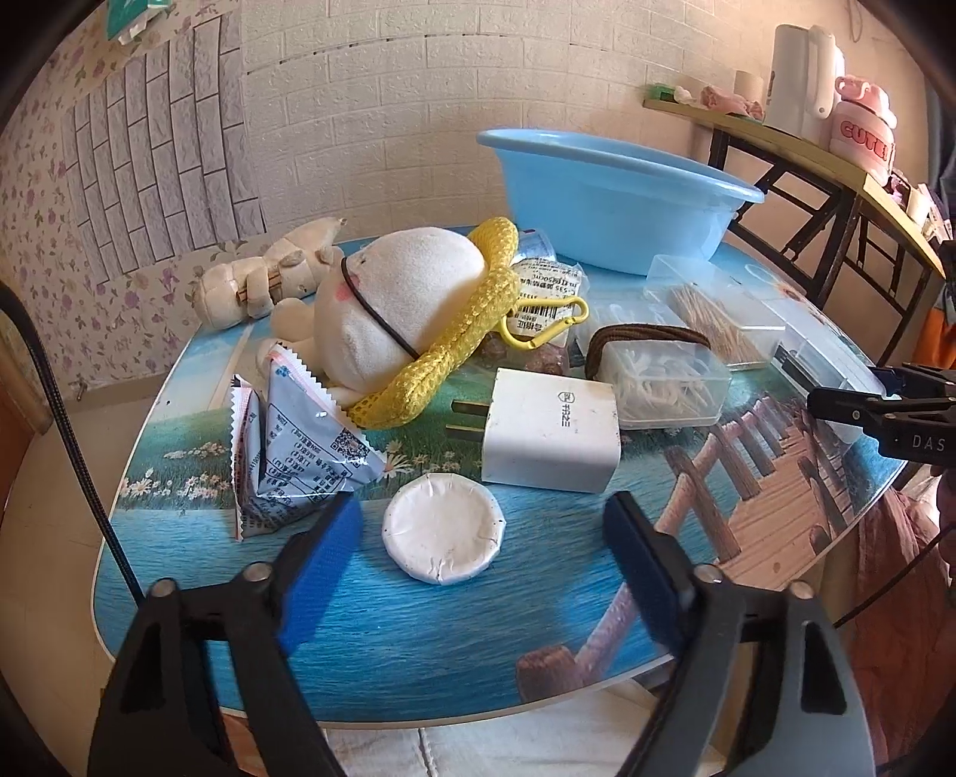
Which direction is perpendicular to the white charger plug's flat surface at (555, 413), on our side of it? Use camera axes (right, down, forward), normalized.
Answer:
x=0.01, y=-0.70, z=-0.71
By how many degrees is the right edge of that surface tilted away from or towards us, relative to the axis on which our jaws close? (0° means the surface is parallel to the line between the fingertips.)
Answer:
0°
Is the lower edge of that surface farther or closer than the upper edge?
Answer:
closer
